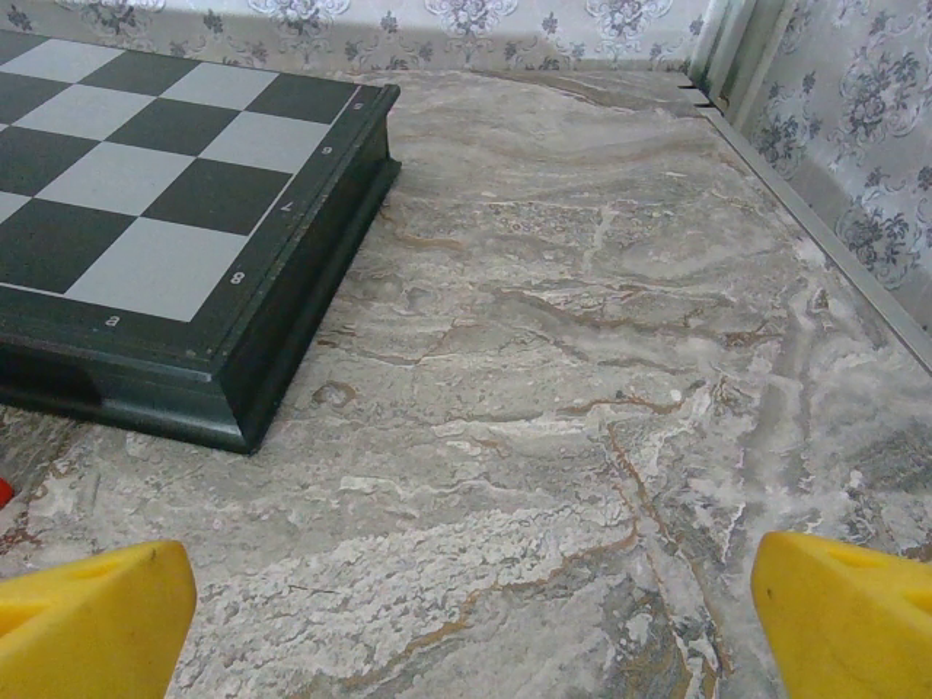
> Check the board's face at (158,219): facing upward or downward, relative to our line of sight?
Up.
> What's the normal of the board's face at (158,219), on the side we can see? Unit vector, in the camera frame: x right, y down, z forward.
(0.06, -0.65, -0.76)
